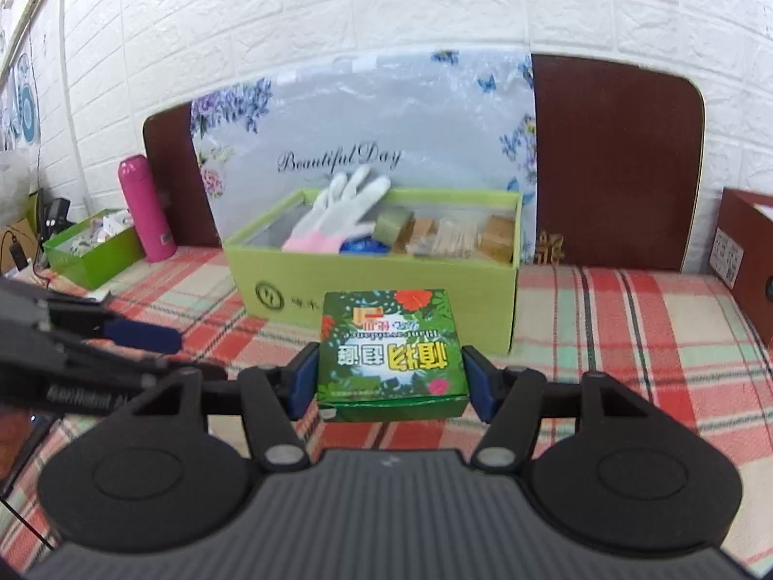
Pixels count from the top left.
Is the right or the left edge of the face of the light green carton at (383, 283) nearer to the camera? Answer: right
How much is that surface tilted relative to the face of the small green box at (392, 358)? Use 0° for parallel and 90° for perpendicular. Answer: 81 deg
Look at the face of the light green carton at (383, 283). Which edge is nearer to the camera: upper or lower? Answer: upper
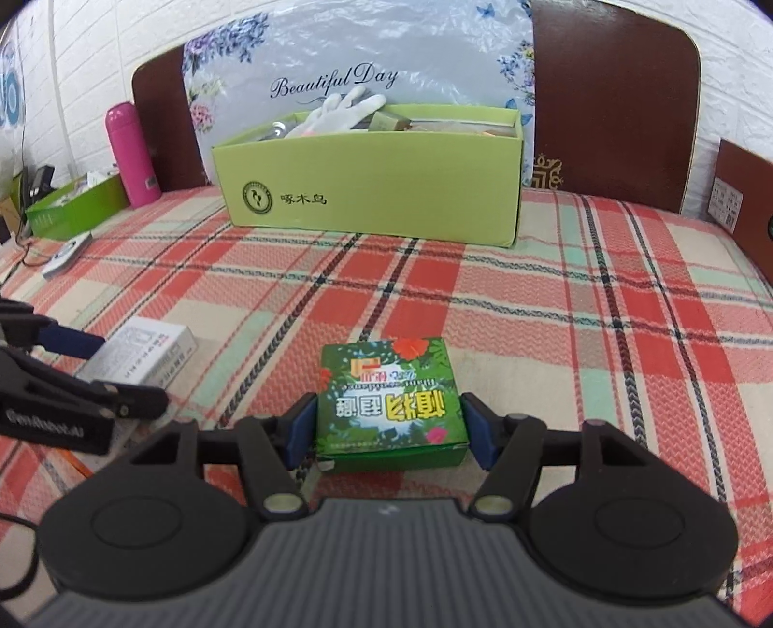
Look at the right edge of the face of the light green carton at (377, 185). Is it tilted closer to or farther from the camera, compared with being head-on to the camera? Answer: closer
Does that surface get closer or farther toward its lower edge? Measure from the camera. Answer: farther
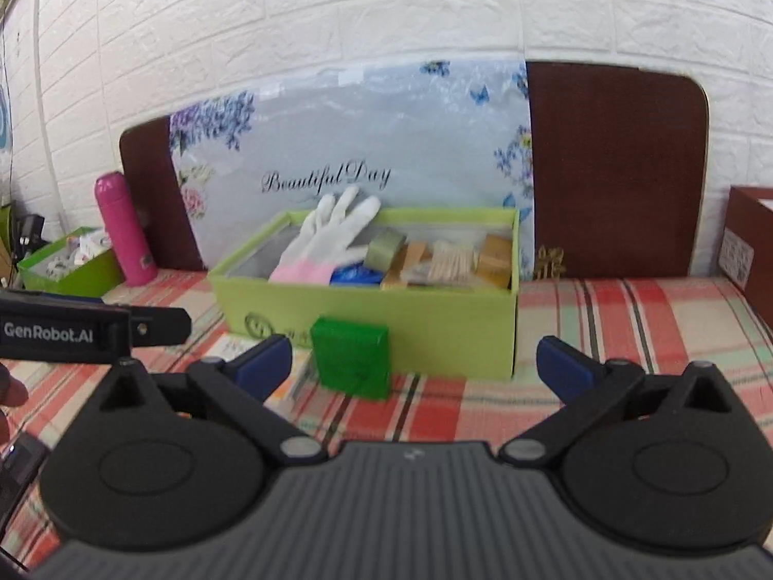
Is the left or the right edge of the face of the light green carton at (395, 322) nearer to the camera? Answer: right
